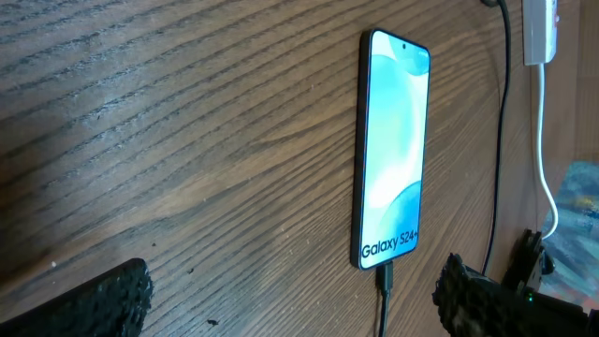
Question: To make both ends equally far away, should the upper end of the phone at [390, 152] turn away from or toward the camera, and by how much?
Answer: turn it away from the camera by 4 degrees

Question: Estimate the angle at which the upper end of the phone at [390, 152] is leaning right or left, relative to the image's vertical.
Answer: right by 3 degrees

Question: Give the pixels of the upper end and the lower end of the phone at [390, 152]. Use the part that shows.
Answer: [395, 27] and [384, 271]

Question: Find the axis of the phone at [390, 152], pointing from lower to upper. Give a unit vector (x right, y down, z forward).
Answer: [0.01, -0.99, -0.12]

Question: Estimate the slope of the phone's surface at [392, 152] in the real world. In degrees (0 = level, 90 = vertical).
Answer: 2 degrees

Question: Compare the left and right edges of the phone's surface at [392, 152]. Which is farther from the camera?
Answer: right

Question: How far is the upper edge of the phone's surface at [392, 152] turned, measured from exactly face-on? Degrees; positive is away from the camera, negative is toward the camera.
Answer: -7

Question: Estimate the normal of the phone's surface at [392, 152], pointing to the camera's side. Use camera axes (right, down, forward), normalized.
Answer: [0.63, 0.10, -0.77]

